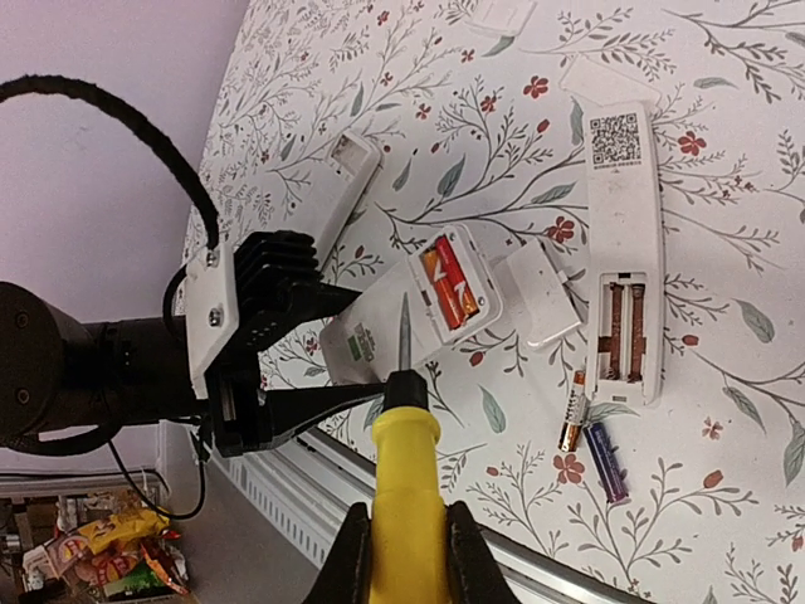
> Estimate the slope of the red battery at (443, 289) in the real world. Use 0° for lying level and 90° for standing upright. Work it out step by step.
Ends: lower (459, 327); upper (426, 251)
Axis, upper to lower (right, down, forward): [0.34, 0.88, -0.34]
Up: [-0.67, -0.07, -0.74]
Result: 2 degrees
